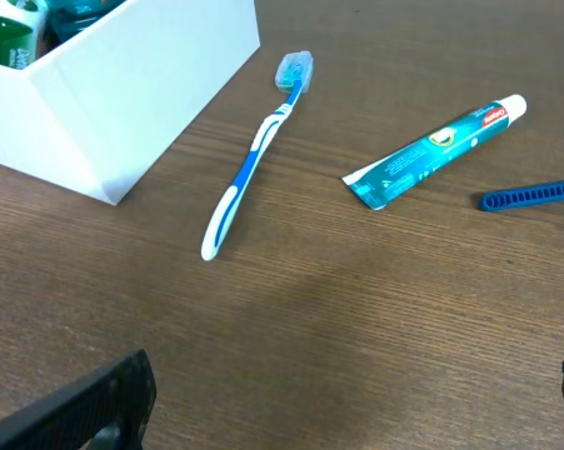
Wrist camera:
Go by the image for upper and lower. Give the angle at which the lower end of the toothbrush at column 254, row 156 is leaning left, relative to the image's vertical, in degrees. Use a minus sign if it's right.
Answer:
28
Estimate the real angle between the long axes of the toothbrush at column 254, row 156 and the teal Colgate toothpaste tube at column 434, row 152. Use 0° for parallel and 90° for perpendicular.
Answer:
45°
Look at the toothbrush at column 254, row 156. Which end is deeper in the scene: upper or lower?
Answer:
upper
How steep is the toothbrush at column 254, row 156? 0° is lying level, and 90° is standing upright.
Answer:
2°
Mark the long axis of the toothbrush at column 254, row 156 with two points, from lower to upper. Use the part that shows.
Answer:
column 200, row 258 and column 309, row 52
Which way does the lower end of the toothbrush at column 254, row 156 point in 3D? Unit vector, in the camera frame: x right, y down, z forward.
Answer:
(-0.31, 0.78, -0.55)
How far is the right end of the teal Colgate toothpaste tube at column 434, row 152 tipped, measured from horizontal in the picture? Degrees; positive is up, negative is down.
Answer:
30
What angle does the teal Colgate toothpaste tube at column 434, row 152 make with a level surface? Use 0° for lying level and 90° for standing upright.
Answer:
6°
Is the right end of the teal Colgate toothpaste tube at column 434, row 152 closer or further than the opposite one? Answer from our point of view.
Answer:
further
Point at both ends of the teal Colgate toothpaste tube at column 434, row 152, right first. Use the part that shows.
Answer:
column 524, row 100 and column 353, row 199
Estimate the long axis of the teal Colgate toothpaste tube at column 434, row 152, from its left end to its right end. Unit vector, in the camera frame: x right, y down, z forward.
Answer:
(0.86, -0.49, 0.11)
